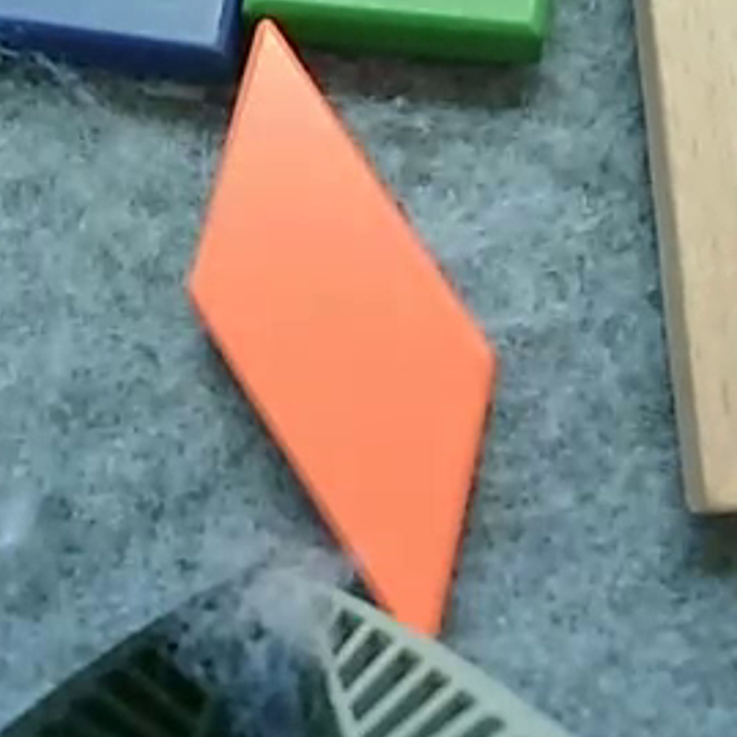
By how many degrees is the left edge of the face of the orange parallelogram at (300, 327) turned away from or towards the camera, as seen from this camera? away from the camera by 4 deg
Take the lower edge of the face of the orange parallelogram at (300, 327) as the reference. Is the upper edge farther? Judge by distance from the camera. yep
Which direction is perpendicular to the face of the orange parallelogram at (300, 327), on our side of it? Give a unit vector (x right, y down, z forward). [-0.01, -0.19, -0.98]
